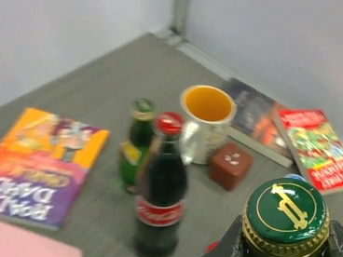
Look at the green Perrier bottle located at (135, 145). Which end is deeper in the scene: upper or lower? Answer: The lower end
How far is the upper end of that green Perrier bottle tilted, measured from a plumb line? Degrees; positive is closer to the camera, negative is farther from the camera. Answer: -5
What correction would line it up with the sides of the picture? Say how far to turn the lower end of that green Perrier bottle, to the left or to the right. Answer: Turn it to the right by 16 degrees
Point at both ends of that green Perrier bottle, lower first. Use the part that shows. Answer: (122, 191) and (148, 100)
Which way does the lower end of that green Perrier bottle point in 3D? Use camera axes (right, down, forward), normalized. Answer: [-0.27, 0.71, 0.65]
